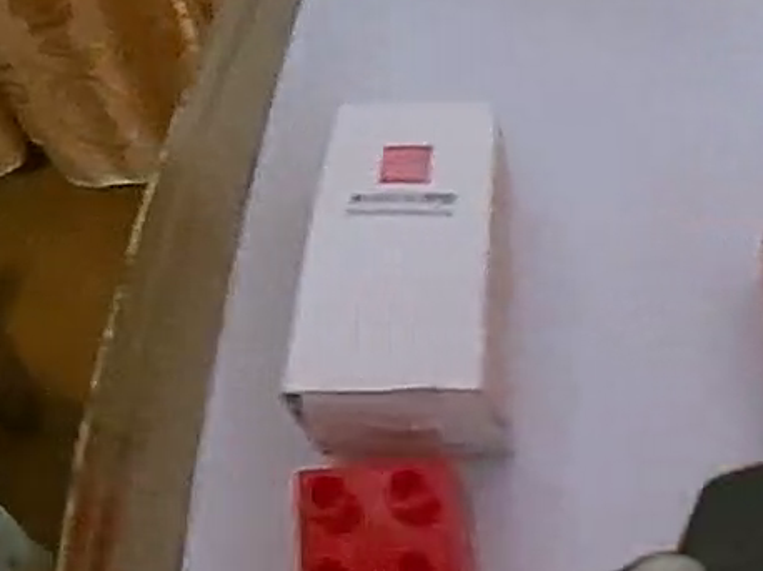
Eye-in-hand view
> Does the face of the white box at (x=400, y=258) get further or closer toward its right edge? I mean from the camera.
closer
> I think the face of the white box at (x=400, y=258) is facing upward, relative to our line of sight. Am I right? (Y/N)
Y
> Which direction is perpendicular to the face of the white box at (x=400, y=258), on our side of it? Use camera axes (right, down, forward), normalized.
x=-0.19, y=-0.58, z=-0.80
